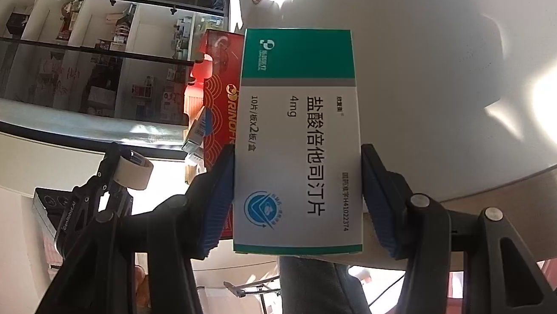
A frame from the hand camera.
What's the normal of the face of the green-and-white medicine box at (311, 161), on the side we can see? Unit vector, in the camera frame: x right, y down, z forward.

[-0.05, -0.18, -0.98]

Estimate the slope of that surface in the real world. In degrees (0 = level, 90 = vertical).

62°

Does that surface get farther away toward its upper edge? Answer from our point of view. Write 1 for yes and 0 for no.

1

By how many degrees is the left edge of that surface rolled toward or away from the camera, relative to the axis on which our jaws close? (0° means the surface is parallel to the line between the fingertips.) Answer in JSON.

{"direction": "toward", "degrees": 1}

